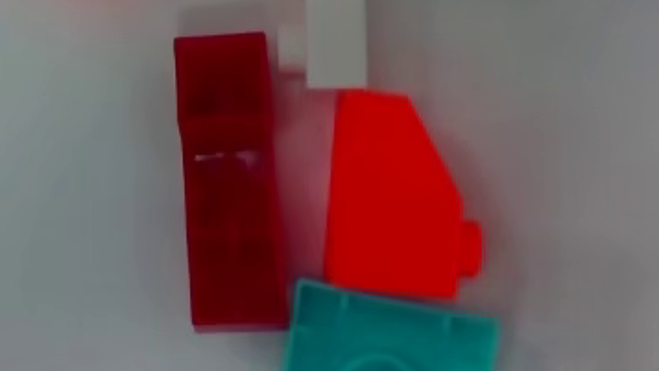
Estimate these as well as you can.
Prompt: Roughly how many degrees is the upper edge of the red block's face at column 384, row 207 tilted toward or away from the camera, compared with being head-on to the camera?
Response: 3 degrees toward

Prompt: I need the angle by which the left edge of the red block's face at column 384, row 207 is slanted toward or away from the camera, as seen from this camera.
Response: 4 degrees toward

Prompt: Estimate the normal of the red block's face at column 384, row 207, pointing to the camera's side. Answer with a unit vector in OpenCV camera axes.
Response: x=0.03, y=0.03, z=-1.00

